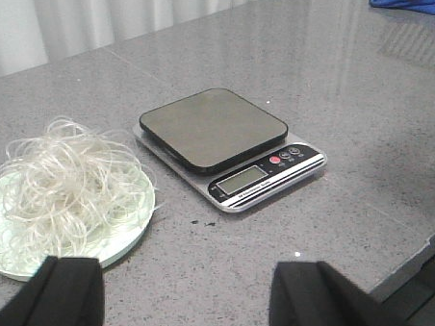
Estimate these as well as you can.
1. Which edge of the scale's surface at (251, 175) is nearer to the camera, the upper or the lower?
the lower edge
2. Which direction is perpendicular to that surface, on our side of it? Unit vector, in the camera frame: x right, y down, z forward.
(0.06, -0.76, -0.64)
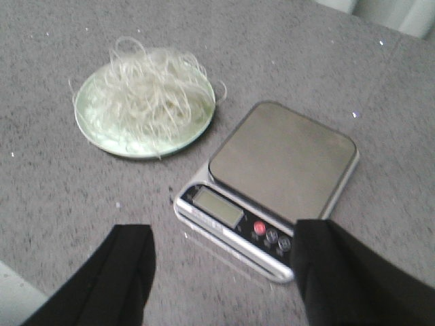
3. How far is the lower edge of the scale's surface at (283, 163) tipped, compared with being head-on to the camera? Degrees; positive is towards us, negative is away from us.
32
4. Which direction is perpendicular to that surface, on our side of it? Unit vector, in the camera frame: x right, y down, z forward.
(0.04, -0.53, -0.85)
